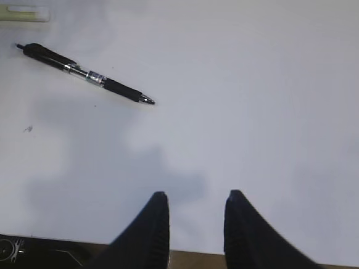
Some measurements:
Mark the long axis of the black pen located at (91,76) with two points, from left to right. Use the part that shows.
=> (16,43) and (154,104)
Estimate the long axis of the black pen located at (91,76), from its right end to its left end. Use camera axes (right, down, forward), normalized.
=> (-0.92, -0.40, -0.02)
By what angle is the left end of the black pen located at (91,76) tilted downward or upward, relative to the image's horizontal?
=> Upward by 24°
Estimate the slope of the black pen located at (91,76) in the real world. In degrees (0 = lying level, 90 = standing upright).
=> 0°
